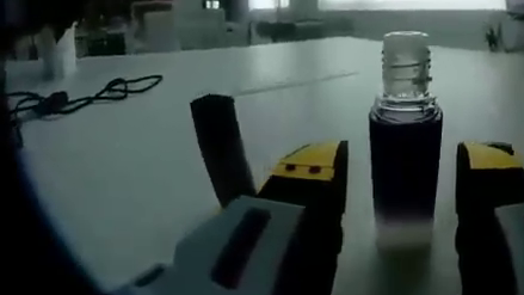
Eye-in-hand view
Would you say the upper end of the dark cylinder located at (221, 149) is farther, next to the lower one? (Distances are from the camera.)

No

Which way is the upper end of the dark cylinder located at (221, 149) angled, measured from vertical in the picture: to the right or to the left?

Left

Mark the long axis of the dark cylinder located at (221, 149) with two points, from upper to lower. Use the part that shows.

(208, 94) and (240, 202)

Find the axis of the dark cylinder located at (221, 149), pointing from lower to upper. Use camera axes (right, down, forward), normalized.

[-0.18, -0.89, -0.42]

